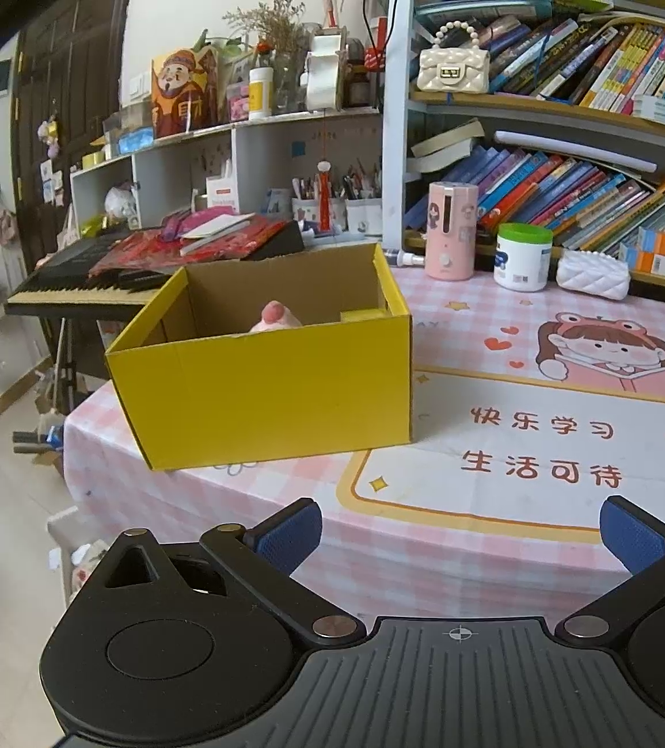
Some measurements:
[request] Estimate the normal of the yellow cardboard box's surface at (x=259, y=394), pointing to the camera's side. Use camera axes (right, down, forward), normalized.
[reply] (0.03, 0.52, -0.85)
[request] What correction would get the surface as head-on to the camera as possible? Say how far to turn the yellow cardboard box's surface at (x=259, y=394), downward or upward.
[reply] Turn it 34° up.
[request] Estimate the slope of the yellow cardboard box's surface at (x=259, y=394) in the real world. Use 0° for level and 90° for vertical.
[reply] 90°.
